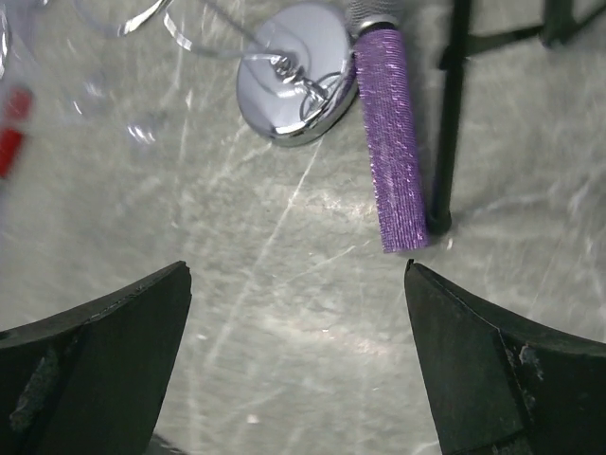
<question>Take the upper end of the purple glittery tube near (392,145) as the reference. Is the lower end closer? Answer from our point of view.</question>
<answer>Yes.</answer>
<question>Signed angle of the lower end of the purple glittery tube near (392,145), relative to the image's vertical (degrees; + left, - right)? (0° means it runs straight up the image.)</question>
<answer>-8</answer>
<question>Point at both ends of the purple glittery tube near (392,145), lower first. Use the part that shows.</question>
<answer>(406,250) and (375,30)</answer>
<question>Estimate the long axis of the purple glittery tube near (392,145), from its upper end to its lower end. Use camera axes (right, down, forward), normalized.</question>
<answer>(0.10, 0.99, -0.11)</answer>
